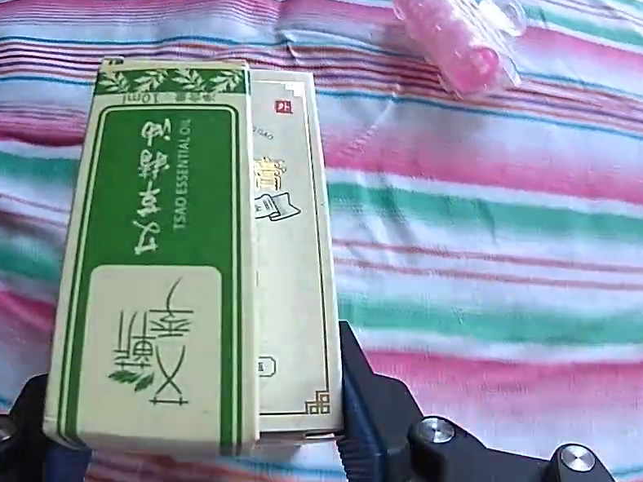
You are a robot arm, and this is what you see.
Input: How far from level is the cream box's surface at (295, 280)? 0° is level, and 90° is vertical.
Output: 6°
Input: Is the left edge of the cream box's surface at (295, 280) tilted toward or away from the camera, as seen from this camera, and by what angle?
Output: toward the camera by 9°
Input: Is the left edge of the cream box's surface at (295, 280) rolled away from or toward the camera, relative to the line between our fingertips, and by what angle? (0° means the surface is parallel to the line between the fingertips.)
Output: away from the camera by 1°
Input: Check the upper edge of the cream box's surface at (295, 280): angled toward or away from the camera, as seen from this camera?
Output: away from the camera
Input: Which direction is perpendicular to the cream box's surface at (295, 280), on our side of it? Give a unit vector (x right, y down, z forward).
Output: x=0.18, y=-0.45, z=-0.88
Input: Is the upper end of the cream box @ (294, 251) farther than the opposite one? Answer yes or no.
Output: yes
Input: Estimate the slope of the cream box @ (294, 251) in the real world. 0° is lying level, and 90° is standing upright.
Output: 2°
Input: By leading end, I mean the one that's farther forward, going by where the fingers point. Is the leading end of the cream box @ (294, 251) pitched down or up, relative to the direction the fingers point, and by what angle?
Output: up by 44°
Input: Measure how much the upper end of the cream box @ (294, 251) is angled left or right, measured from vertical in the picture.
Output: left by 2°
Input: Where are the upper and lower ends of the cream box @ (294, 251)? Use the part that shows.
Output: (284, 67) and (295, 434)
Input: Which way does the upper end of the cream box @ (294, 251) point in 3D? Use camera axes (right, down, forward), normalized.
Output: x=-0.06, y=-0.89, z=0.44
